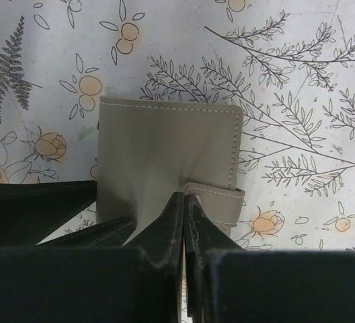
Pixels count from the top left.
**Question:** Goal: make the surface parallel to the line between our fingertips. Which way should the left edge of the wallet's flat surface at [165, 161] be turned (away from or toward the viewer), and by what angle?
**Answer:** Turn it 4° toward the viewer

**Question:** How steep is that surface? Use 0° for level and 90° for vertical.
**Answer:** 3°

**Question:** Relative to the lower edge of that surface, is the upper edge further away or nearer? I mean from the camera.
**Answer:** Nearer

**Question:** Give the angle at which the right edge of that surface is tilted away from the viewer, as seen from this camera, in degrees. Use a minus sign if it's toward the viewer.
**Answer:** -9

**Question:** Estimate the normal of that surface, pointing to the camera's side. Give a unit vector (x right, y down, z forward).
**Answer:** [-0.11, 0.23, -0.97]

